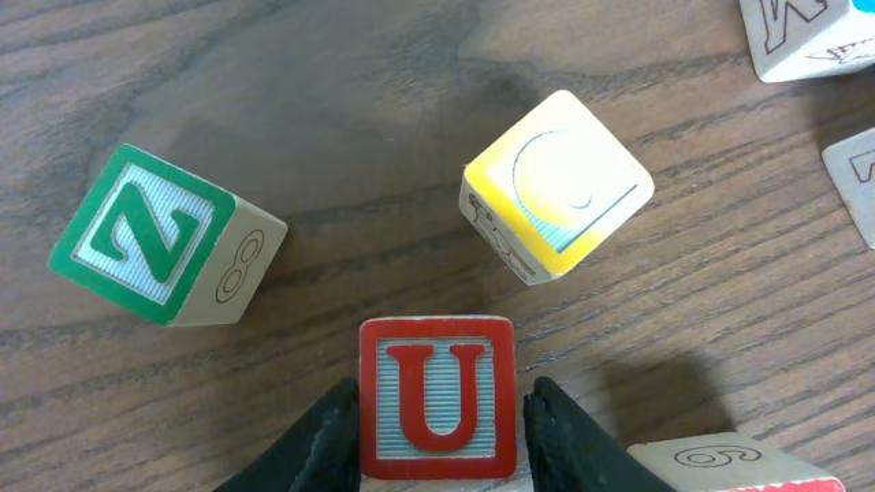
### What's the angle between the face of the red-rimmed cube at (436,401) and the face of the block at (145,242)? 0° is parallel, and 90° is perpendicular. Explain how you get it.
Normal (right, down, forward): [0.02, -0.20, -0.98]
Other normal: [0.00, -0.13, -0.99]
Result: 4 degrees

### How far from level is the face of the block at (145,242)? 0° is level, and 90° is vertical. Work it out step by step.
Normal (right, down, forward): [0.00, -0.13, -0.99]
Up: [-0.01, -0.14, -0.99]
Result: 1 degree

